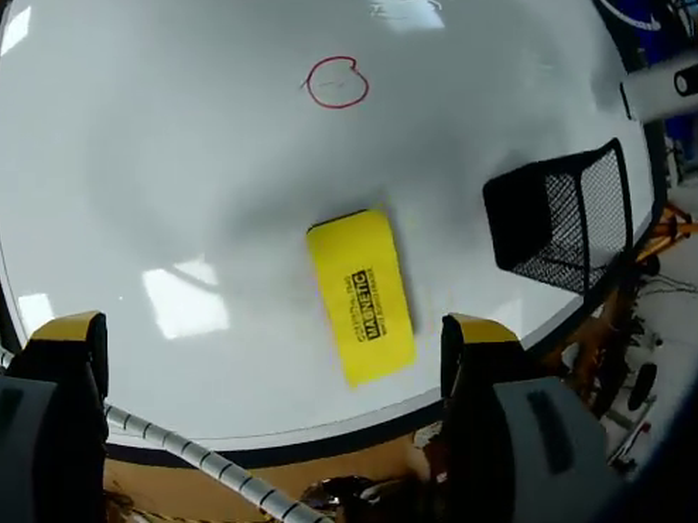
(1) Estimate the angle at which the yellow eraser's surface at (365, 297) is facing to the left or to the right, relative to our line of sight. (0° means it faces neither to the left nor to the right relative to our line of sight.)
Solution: Right by 14°
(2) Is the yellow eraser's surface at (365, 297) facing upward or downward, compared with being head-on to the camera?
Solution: Down
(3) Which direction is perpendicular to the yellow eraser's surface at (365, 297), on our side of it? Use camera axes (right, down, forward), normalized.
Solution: [0.18, 0.16, -0.97]
